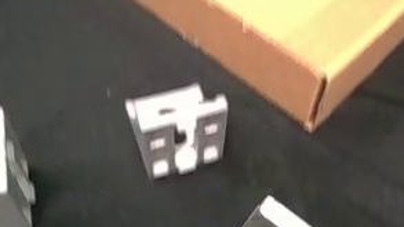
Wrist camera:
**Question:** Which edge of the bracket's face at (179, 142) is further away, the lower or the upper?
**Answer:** The lower edge

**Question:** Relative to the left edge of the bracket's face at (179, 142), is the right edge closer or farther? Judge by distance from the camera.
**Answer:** Farther

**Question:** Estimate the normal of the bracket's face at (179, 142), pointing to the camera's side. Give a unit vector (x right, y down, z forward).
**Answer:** [0.32, 0.79, -0.52]

